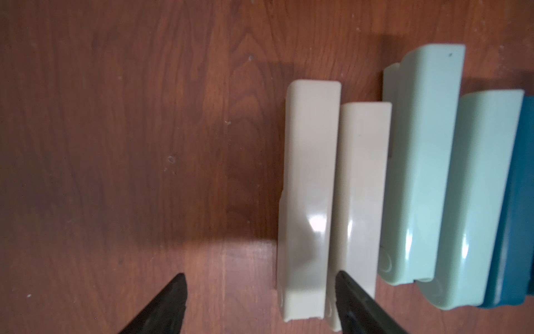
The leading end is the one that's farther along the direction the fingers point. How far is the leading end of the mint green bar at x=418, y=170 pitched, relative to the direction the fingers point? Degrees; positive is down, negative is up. -71
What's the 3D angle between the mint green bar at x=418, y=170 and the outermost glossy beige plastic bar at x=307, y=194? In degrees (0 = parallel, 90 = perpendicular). 4°.
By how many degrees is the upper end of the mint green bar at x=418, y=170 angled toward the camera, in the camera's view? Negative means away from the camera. 8
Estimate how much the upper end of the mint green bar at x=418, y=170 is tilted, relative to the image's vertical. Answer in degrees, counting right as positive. 7
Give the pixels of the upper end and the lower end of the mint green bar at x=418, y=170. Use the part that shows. x=433, y=43 and x=405, y=290
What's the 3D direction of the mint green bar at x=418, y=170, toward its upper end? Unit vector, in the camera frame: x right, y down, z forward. (0.01, -0.99, -0.13)
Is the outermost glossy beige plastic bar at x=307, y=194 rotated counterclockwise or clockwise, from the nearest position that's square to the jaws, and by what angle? 4° clockwise.
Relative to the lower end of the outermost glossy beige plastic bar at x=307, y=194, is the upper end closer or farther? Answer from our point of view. Closer.
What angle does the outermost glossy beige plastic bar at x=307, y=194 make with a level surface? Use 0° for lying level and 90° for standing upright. 2°.
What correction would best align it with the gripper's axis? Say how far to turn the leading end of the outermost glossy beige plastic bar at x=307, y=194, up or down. Turn it 68° down.
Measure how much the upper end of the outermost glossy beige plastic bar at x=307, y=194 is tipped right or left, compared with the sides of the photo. 4° right.
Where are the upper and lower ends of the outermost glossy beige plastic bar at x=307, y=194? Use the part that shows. x=315, y=79 and x=298, y=324
